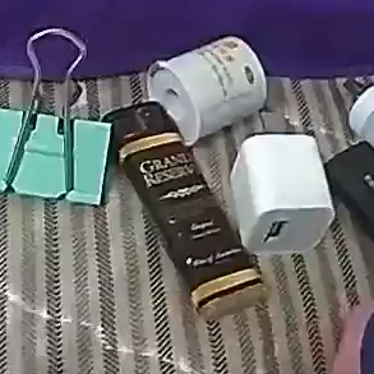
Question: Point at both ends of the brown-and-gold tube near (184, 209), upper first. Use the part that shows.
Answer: (125, 104) and (242, 315)

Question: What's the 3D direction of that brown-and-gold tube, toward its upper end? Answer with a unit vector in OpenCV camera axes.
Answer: [-0.45, -0.78, 0.43]

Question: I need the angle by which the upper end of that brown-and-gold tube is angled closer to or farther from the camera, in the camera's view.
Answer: Farther from the camera by 25°

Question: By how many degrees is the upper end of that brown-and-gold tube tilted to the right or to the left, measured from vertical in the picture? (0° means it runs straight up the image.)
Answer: To the left by 29°

